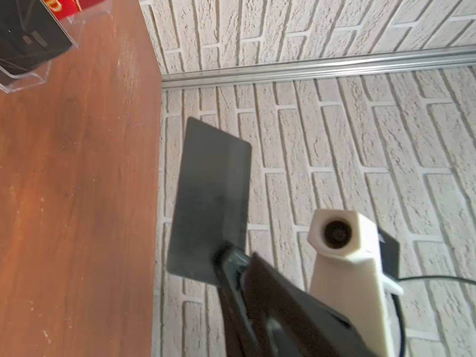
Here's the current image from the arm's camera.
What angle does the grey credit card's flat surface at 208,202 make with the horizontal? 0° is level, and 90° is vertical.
50 deg.

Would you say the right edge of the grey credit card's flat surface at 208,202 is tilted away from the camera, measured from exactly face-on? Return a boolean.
True

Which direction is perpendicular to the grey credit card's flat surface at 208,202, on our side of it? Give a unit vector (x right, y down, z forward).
[0.67, -0.03, -0.74]

